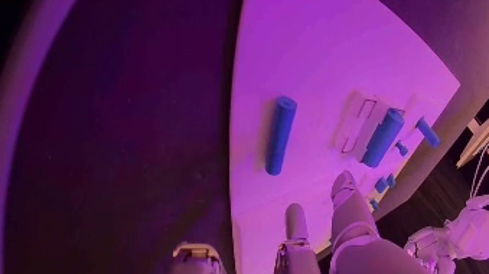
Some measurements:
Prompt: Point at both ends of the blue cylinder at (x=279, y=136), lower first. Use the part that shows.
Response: (x=272, y=174) and (x=287, y=97)

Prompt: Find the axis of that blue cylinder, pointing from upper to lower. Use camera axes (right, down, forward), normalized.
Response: (-0.07, 0.83, 0.56)

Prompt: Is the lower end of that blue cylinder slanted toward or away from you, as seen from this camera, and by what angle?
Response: Away from me by 33°.

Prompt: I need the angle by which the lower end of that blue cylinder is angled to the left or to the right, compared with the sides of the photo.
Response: To the left by 12°.

